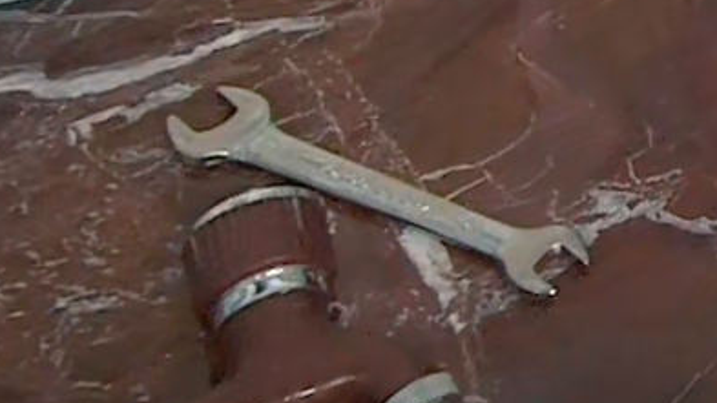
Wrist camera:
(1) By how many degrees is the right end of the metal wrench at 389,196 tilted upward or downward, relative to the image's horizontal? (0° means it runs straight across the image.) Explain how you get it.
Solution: Ends: right 579,276; left 176,106
Result: down by 23°
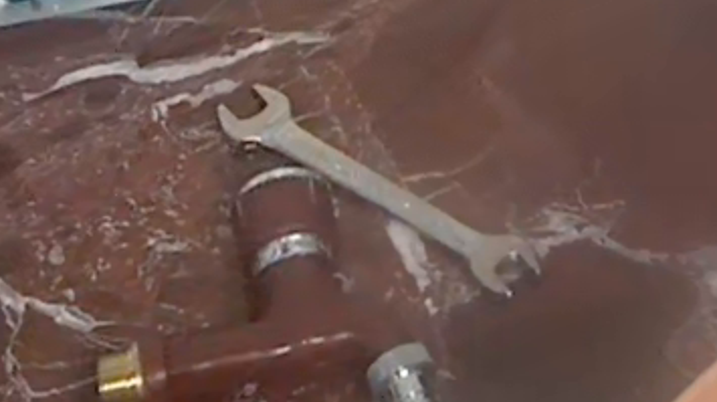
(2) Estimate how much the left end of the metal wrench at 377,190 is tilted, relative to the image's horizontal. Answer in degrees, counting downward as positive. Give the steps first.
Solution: Ends: left 225,99; right 529,280
Result: -31
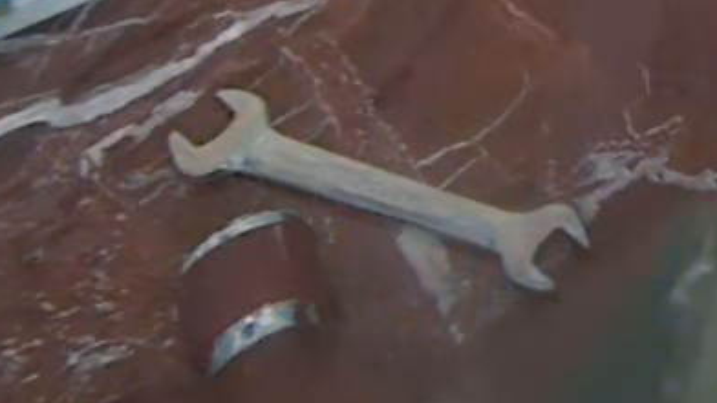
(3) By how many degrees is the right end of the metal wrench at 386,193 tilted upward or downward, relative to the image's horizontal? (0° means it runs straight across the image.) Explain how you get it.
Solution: Ends: right 581,261; left 177,121
Result: down by 19°
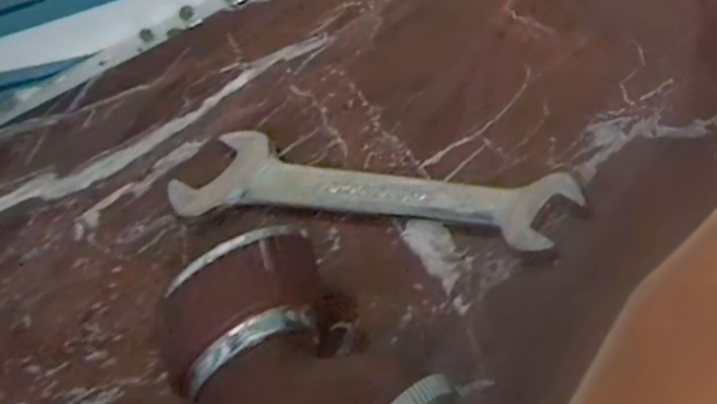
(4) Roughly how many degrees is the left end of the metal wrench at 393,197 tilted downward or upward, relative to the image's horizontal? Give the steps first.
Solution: Ends: left 176,168; right 580,222
Result: up by 8°
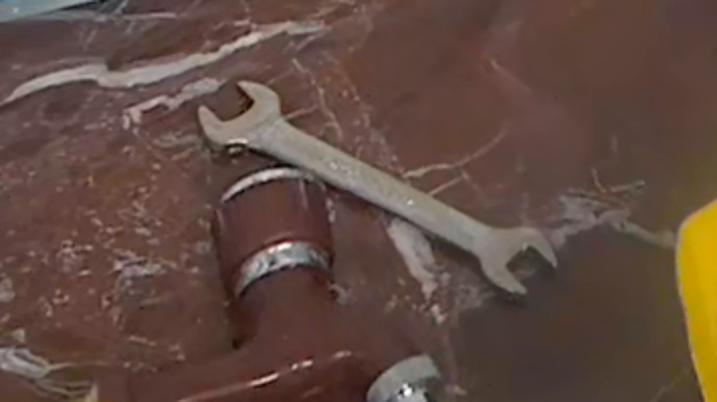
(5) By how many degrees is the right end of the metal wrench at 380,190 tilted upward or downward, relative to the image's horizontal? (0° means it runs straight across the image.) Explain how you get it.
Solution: Ends: right 548,277; left 208,101
Result: down by 27°
